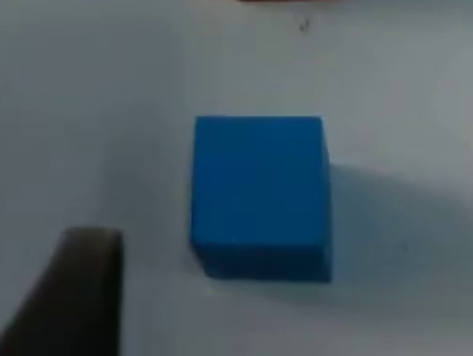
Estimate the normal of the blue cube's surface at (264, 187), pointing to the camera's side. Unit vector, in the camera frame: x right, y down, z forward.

(-0.13, -0.35, -0.93)

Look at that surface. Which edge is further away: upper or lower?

Upper

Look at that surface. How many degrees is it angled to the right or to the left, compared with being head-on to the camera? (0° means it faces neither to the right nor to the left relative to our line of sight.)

6 deg left

